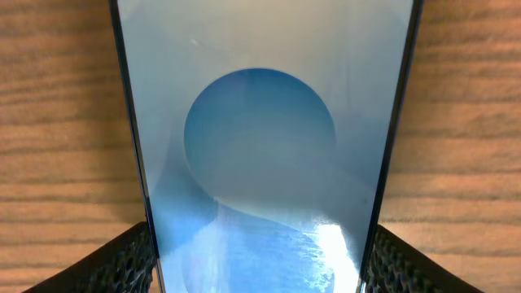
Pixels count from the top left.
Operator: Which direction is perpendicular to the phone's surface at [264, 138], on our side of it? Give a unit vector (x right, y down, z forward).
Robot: x=-0.04, y=0.33, z=-0.94
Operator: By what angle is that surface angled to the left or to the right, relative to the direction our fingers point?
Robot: to the left by 2°
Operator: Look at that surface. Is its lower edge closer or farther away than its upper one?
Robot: farther away
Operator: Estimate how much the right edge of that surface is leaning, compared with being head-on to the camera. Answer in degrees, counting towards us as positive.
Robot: 1
